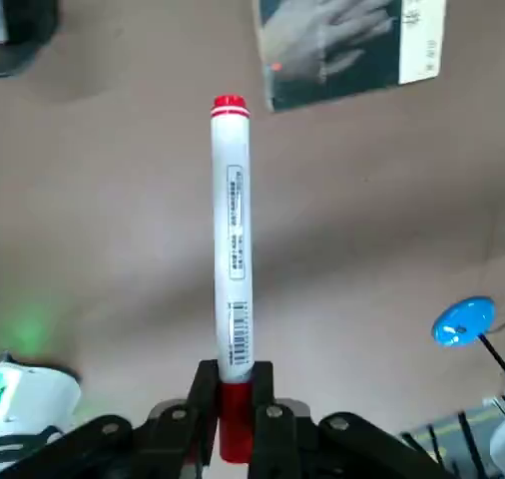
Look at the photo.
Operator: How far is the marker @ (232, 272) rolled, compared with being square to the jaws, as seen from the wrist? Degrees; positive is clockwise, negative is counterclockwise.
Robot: -1
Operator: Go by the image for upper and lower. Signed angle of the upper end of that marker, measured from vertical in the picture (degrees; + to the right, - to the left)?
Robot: -1
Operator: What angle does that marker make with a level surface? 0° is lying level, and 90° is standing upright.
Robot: 40°
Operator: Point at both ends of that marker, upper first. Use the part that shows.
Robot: (229, 95) and (236, 463)
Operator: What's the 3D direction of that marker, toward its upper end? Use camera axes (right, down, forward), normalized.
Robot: x=-0.02, y=-1.00, z=0.07
